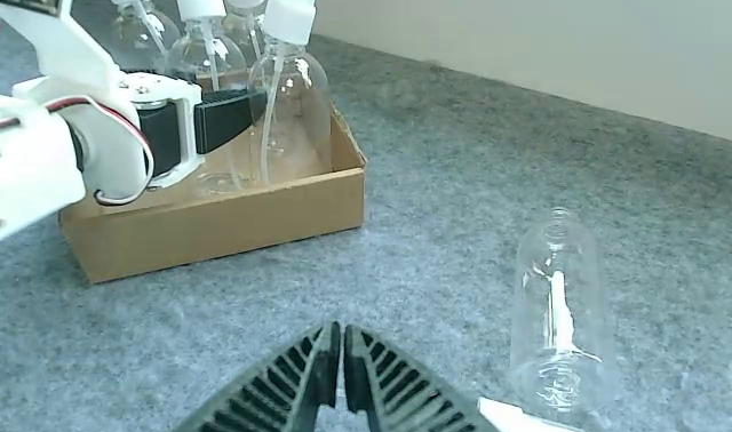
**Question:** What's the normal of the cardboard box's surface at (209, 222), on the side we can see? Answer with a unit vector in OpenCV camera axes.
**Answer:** x=0.31, y=0.63, z=-0.71

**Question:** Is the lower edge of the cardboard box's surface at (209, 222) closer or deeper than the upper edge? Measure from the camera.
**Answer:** Deeper.

